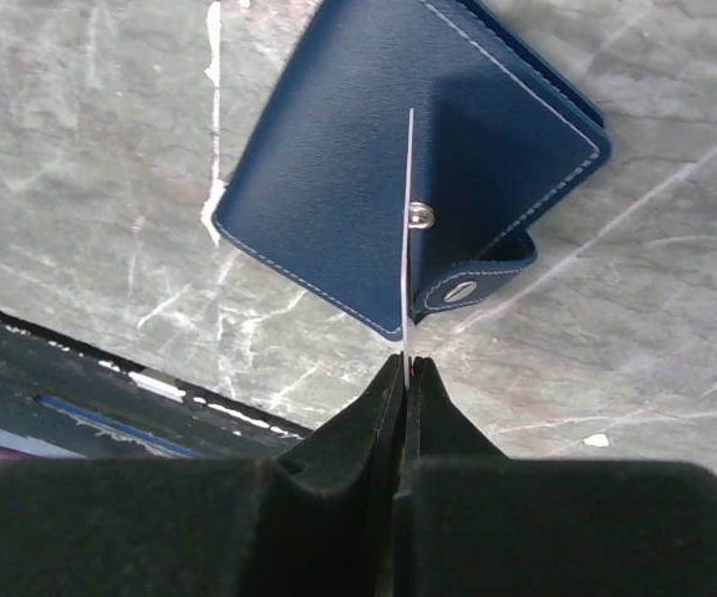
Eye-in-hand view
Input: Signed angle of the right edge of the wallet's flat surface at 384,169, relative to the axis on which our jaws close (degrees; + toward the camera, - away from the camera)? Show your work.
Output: Normal (right, down, forward): (-0.31, 0.61, -0.73)
Line between the fingertips: (0.99, 0.00, -0.14)
Result: 12
